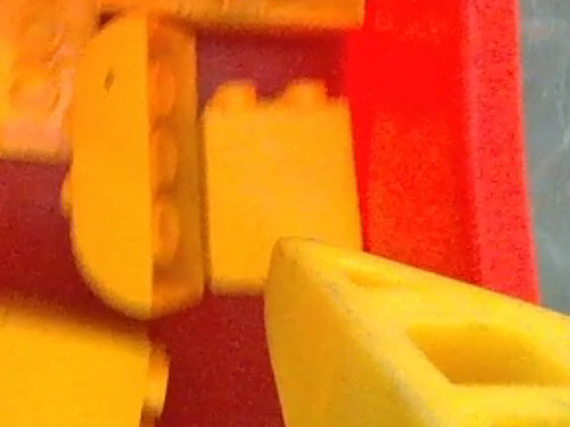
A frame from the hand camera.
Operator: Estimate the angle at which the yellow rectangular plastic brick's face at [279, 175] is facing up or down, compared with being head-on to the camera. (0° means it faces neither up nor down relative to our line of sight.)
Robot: 2° up
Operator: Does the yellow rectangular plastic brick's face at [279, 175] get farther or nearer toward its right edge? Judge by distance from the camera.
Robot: Farther
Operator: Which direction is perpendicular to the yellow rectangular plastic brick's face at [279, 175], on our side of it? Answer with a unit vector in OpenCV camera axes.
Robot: (0.18, 0.01, -0.98)
